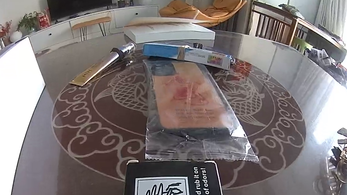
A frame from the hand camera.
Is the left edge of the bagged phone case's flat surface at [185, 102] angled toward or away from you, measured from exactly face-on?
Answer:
toward
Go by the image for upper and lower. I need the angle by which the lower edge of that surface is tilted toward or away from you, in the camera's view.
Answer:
56 degrees toward
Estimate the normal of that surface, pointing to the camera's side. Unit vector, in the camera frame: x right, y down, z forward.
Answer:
x=0.08, y=-0.84, z=-0.54
